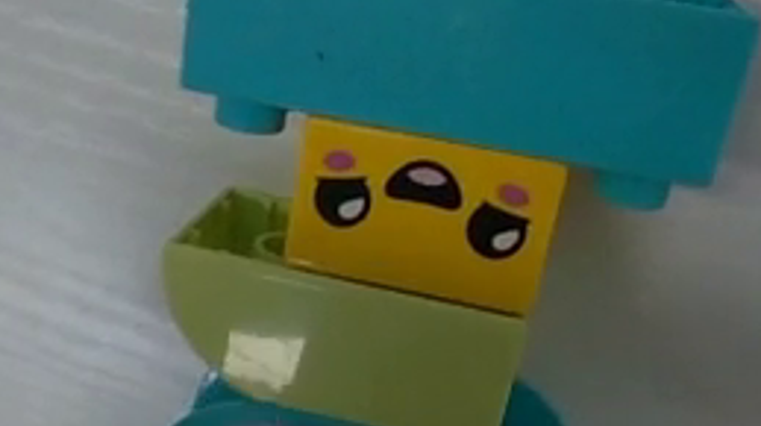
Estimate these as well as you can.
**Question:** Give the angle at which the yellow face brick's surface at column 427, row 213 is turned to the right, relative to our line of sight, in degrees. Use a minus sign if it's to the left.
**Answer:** -6

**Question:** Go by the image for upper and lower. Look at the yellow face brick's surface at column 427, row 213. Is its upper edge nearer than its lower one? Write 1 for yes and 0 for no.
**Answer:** 1

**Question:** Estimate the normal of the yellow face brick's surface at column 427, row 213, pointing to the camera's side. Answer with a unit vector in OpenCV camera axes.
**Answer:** (-0.14, 0.25, -0.96)

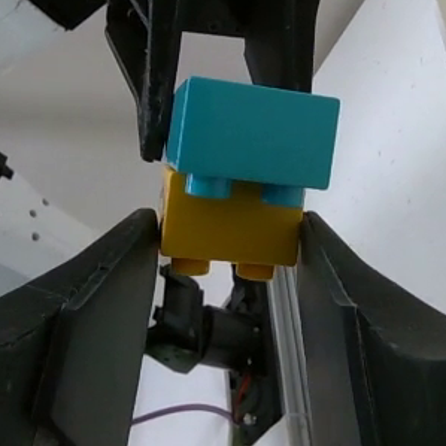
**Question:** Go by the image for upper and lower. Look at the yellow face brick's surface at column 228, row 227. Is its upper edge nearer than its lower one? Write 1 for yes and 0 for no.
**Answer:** 1

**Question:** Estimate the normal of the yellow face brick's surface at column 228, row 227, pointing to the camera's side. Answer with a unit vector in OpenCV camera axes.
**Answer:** (0.02, 0.27, -0.96)

